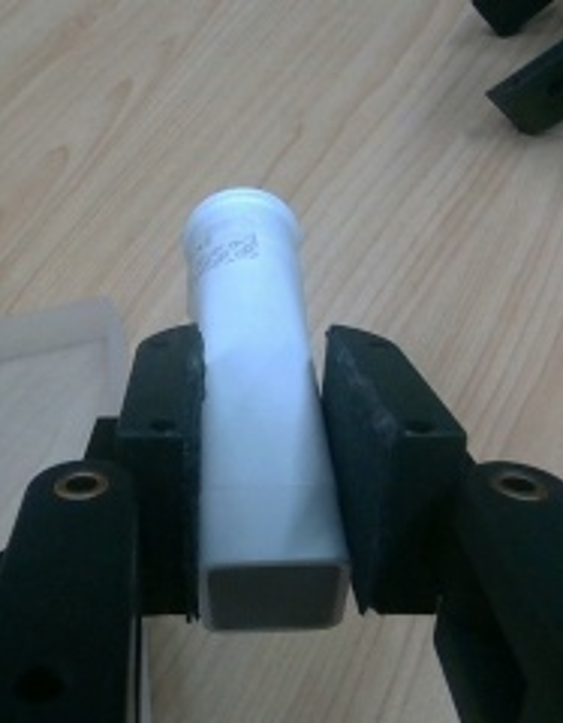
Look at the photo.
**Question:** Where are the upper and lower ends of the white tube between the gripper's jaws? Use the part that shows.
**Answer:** (x=243, y=187) and (x=273, y=629)

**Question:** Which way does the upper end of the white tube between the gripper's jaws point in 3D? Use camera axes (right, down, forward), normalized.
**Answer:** x=-0.08, y=-0.75, z=0.66

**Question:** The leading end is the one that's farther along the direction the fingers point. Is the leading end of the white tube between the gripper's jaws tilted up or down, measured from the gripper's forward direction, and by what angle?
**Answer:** 31 degrees up

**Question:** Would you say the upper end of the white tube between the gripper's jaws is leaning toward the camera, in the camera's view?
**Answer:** No

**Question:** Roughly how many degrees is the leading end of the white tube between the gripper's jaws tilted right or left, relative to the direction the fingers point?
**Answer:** 0 degrees

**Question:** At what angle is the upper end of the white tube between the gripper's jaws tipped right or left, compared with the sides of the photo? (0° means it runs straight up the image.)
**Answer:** 4 degrees left

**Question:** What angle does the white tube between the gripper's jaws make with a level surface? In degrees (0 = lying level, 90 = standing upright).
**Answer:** 8 degrees

